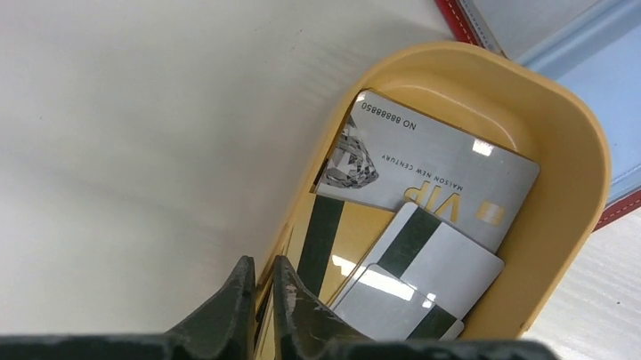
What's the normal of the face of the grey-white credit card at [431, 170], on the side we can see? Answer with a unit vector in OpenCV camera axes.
[0.13, 0.07, -0.99]
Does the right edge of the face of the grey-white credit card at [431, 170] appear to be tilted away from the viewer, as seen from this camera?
yes
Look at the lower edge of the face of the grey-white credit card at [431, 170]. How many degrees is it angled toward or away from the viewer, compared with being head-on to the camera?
3 deg away from the viewer
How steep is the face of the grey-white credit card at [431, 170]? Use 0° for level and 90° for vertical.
3 deg
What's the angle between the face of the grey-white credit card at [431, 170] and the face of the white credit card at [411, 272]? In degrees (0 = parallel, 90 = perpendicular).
2 deg
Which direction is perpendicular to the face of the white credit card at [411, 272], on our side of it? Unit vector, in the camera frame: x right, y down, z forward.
[0.11, 0.09, -0.99]
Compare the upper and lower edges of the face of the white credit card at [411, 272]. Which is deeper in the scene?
the lower edge
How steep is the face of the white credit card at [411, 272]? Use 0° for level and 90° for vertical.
2 deg
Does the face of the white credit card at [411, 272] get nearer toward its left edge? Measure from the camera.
yes
